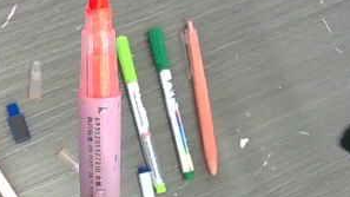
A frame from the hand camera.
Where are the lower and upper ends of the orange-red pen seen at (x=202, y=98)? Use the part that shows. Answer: (x=215, y=175) and (x=189, y=20)
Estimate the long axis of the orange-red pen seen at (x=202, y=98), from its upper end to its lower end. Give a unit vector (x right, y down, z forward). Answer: x=0.16, y=0.97, z=-0.19
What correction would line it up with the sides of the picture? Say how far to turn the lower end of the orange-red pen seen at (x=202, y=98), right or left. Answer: Turn it left by 9 degrees.
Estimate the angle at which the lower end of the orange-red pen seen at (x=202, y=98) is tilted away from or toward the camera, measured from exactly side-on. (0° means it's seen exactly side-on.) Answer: Toward by 10 degrees.
